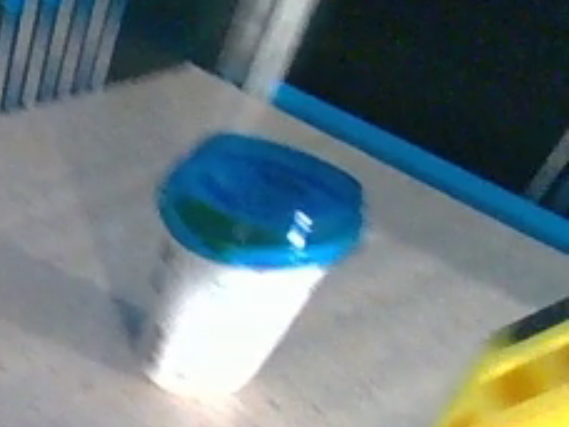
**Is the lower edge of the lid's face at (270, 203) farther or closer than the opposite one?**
closer

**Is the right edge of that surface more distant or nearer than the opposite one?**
more distant

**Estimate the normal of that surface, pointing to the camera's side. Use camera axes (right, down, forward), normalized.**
x=0.34, y=-0.72, z=-0.61

